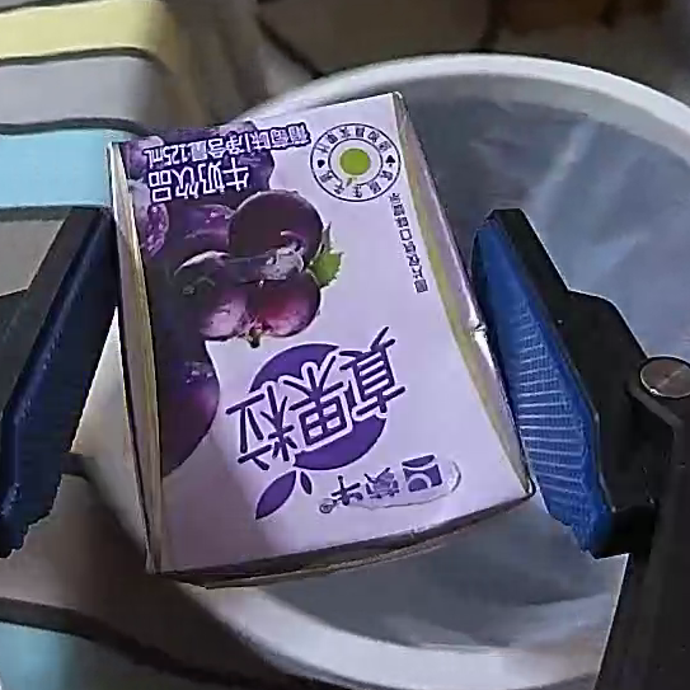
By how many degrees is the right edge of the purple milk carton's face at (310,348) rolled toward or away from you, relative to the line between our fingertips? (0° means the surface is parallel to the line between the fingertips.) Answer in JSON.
{"direction": "toward", "degrees": 4}

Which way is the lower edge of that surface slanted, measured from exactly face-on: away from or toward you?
toward

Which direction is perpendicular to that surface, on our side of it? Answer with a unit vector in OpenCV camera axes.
(-0.01, -0.32, -0.95)

